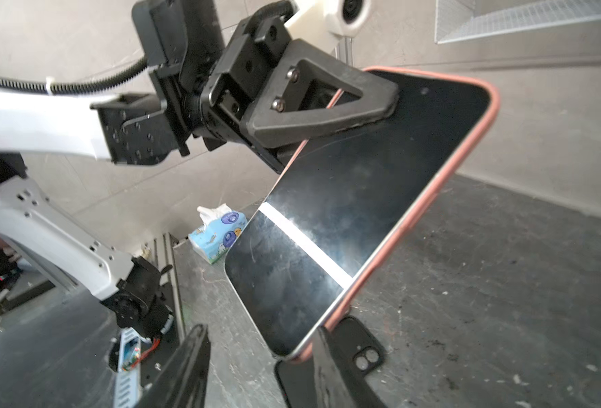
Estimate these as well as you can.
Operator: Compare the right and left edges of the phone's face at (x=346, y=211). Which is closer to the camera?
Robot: right
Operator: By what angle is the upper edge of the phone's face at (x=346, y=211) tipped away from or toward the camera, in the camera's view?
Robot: 21° away
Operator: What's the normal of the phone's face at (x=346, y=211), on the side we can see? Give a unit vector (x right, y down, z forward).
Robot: (-0.48, -0.37, -0.80)
